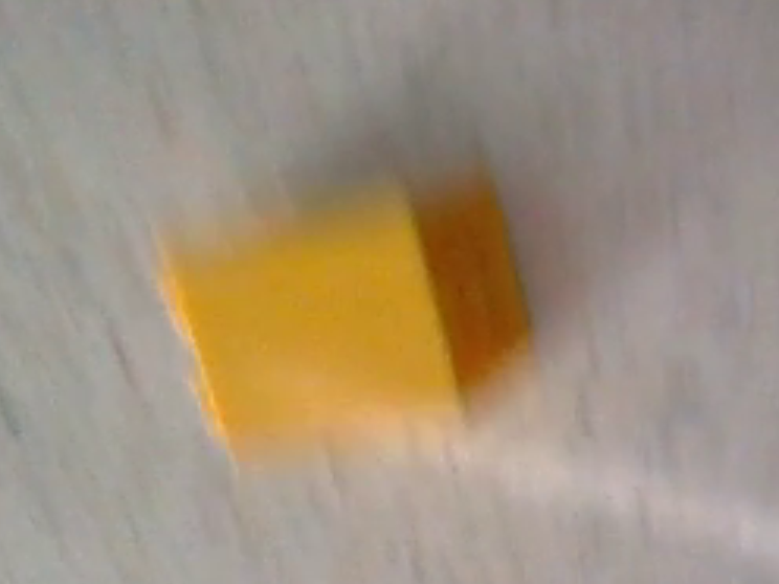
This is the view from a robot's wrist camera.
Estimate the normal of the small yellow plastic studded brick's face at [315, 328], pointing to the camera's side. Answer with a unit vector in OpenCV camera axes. (-0.42, 0.21, -0.88)
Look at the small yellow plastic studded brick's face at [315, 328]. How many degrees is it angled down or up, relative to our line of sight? Down by 16 deg.
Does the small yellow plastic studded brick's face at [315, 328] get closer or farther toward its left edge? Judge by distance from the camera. Farther.
